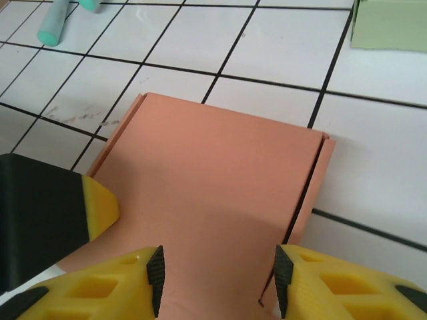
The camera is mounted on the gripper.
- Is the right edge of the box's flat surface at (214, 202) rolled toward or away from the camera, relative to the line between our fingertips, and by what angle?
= toward by 14 degrees
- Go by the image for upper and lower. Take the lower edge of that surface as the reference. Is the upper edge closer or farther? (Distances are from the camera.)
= farther
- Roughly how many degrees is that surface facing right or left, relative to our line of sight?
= left by 15 degrees
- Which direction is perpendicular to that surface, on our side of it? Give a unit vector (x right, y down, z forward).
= [-0.26, -0.43, -0.86]
